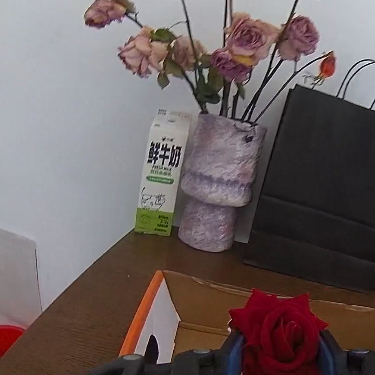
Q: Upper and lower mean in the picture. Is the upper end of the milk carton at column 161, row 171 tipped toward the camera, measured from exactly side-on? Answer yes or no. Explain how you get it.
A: Ends: upper column 174, row 110; lower column 152, row 233
Axis, lower to upper (right, down, forward): [0.17, -0.96, -0.20]
Result: Yes.
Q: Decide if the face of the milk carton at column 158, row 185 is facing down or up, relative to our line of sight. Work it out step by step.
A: Normal (right, down, forward): [-0.03, 0.21, -0.98]
Result: Down.
